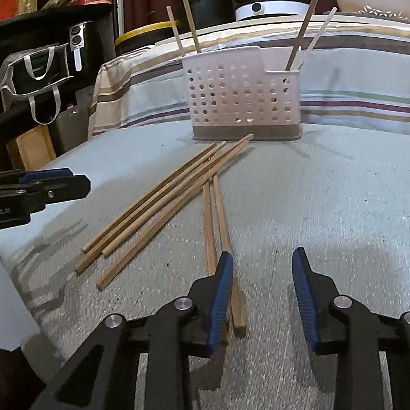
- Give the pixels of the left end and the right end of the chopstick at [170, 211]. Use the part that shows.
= [98, 288] and [250, 138]
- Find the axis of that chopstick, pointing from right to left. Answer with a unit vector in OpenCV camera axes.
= x=-0.51, y=0.56, z=-0.65
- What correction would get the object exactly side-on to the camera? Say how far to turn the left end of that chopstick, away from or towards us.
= Turn it away from us by 43°.
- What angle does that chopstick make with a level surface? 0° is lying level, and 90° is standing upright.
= 0°.
